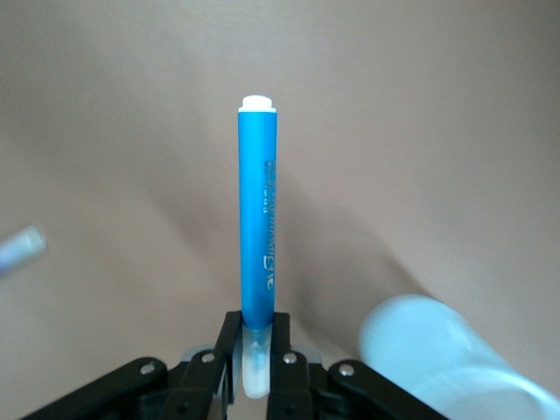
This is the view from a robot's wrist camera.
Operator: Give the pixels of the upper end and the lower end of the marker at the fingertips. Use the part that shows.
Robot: (x=258, y=95) and (x=257, y=397)
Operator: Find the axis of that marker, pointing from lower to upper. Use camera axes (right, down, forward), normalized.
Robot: [0.02, -0.95, -0.30]
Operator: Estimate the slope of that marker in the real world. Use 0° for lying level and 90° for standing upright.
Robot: 7°.
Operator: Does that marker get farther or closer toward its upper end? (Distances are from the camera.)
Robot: Closer.
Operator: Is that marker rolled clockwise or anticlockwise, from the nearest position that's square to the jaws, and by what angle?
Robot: Clockwise by 2°.
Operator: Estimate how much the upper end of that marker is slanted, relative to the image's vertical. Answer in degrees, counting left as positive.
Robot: 0
